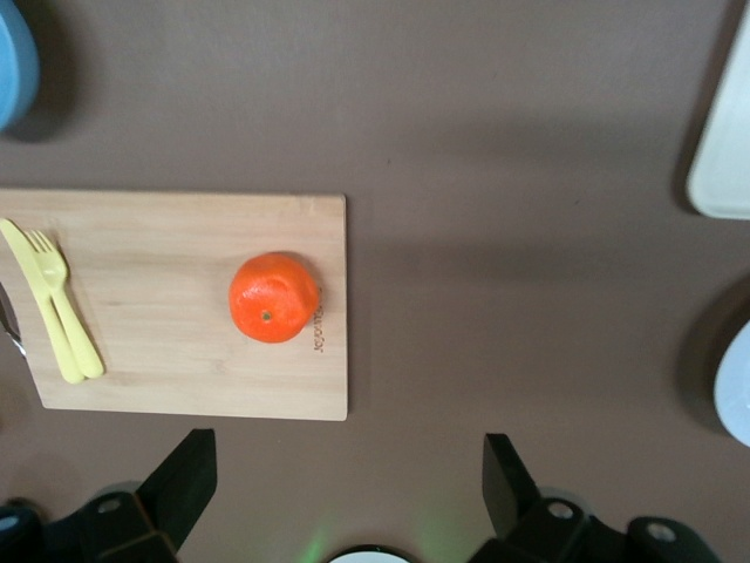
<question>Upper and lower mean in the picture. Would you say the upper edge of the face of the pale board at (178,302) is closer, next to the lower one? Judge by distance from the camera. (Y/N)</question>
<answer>Y</answer>
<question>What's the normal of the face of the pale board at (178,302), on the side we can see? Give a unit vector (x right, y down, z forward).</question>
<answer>x=-0.03, y=0.40, z=-0.92</answer>
